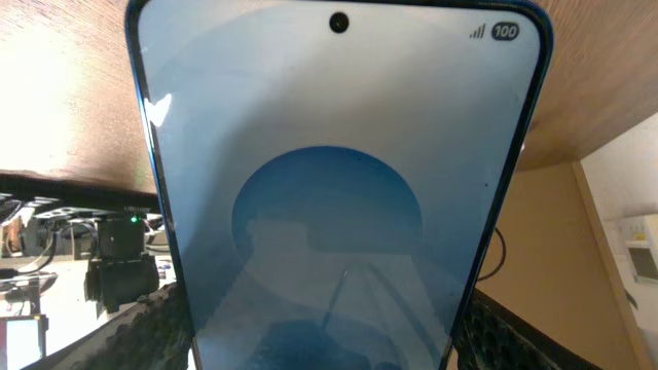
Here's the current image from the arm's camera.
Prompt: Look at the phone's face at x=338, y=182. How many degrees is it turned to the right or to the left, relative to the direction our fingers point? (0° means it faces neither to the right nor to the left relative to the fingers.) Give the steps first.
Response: Normal (right, down, forward): x=-0.03, y=0.41, z=-0.91
Fingers: x=0.01, y=-0.44, z=0.90
Result: To the left by 1°

